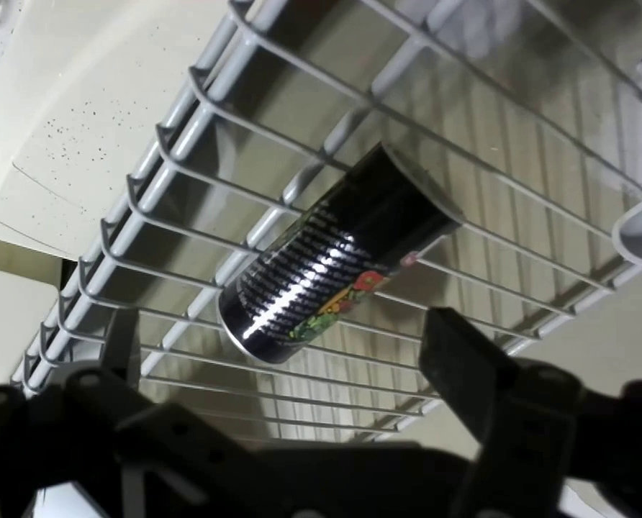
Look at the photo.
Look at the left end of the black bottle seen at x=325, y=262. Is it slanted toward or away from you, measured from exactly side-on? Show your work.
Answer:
Ends: left x=234, y=344; right x=425, y=172
Axis, right to left (right, down, forward): [-0.68, 0.64, 0.37]
Result: Away.
